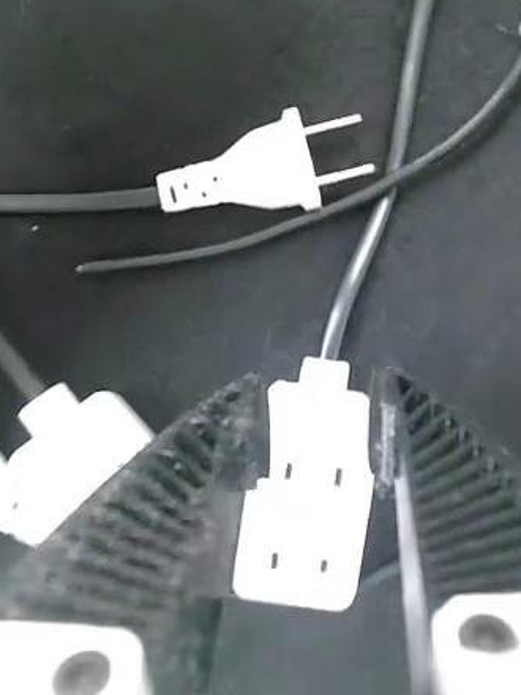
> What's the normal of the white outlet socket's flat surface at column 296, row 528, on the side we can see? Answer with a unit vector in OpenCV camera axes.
[0.07, 0.11, -0.99]
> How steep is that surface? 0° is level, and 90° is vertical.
4°
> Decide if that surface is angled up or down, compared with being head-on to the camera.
down
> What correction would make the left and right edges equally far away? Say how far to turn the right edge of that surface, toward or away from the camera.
turn it 8° toward the camera
